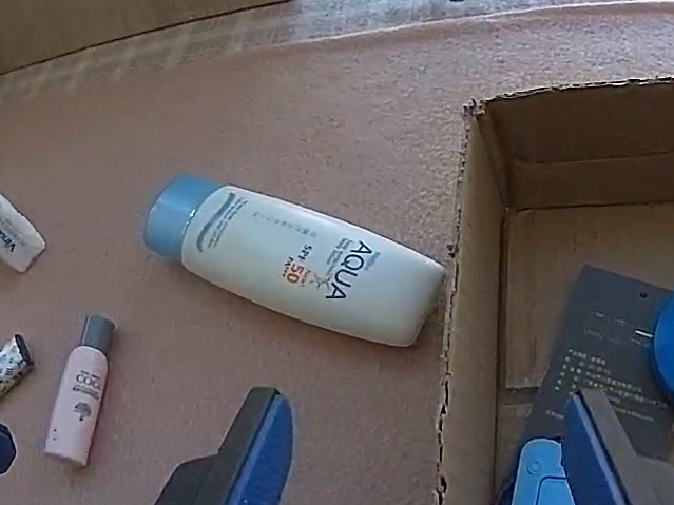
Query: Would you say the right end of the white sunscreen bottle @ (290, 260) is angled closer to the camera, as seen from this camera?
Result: Yep
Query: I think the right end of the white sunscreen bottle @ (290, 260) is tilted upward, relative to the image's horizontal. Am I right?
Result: Nope
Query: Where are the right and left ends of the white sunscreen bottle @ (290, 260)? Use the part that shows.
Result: (432, 315) and (150, 202)
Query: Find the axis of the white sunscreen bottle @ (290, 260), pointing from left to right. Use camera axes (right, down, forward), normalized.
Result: x=0.83, y=0.31, z=-0.47
